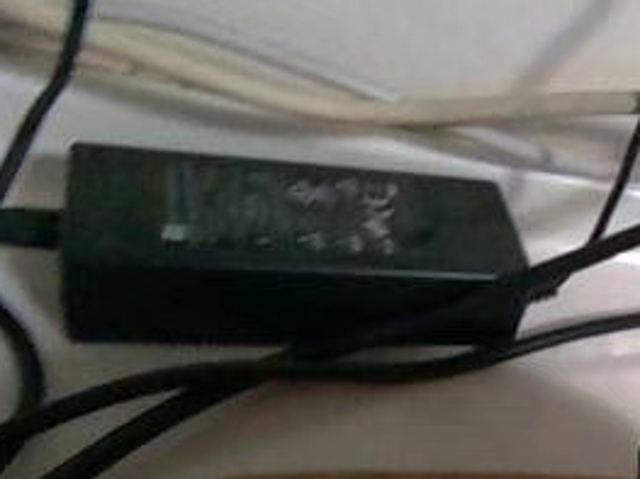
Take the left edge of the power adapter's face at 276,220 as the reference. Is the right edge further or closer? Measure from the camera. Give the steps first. Normal (right, down, forward): (0.15, -0.75, -0.64)
Result: further
